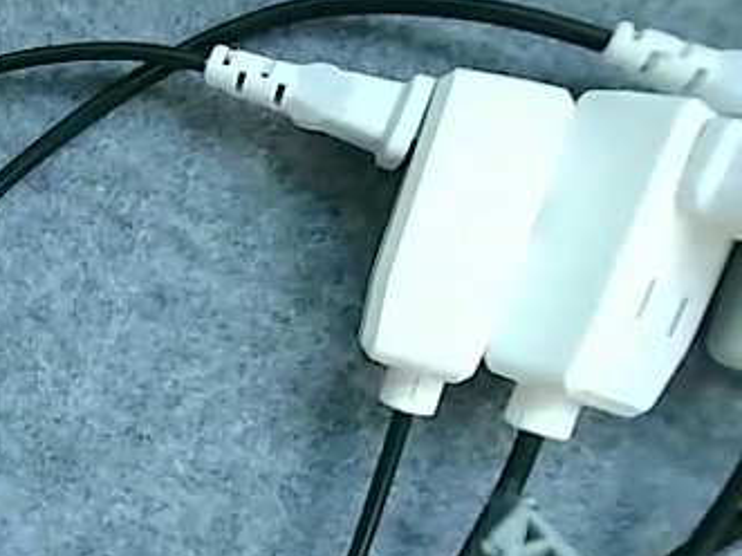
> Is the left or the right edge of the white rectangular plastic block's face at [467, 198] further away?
right
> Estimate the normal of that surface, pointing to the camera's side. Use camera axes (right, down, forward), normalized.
[0.15, -0.02, -0.99]
